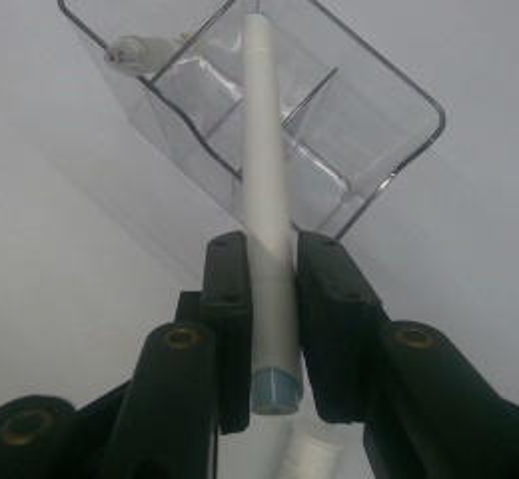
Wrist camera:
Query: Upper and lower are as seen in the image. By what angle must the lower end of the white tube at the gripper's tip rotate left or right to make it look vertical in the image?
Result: Turn it left by 4 degrees.
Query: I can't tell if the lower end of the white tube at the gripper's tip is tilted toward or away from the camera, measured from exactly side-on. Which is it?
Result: Toward the camera.
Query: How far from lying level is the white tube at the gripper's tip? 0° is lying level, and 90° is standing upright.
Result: 21 degrees.
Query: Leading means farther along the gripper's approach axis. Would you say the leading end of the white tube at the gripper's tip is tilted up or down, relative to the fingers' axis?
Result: Up.
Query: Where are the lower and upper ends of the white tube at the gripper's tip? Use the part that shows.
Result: x=280, y=414 and x=254, y=14
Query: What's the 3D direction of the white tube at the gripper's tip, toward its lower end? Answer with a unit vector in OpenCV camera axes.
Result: x=0.05, y=0.88, z=-0.46
